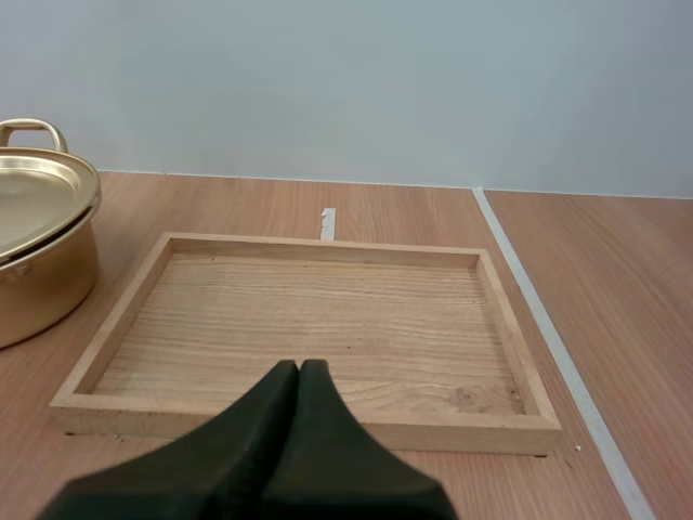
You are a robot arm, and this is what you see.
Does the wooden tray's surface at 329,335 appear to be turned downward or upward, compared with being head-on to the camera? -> Upward
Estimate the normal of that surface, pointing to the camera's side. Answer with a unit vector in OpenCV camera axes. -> (0.05, -0.79, -0.61)
